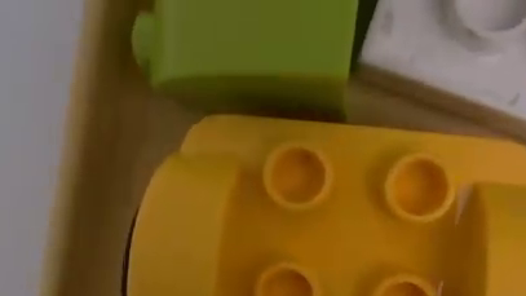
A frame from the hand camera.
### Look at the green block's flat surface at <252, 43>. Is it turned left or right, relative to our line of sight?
left

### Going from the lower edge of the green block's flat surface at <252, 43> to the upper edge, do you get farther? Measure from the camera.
yes

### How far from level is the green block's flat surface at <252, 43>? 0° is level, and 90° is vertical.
11 deg

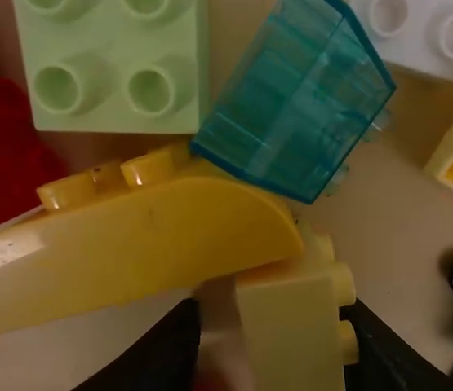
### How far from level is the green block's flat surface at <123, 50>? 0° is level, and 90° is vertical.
4 deg

